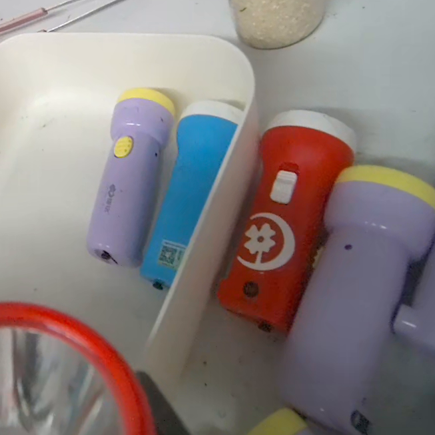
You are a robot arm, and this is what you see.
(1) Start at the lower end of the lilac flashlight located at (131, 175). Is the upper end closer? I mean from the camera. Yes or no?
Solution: no
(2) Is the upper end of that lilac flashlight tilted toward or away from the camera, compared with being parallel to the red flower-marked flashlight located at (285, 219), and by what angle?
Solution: 7° away
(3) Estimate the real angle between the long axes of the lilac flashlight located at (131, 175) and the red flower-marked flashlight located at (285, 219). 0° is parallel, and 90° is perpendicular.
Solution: 12°
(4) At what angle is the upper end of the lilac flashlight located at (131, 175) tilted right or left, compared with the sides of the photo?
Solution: 11° right
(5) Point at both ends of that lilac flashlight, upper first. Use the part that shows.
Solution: (148, 88) and (113, 263)
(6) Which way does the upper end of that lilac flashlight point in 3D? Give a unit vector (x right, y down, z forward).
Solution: [0.14, -0.93, 0.35]
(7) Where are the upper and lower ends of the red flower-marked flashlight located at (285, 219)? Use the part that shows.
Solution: (315, 113) and (255, 324)
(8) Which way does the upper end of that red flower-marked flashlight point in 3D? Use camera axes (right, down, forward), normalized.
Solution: [0.32, -0.91, 0.25]
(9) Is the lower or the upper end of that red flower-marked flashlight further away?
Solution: upper
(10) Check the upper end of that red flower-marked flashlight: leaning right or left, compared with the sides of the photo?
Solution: right
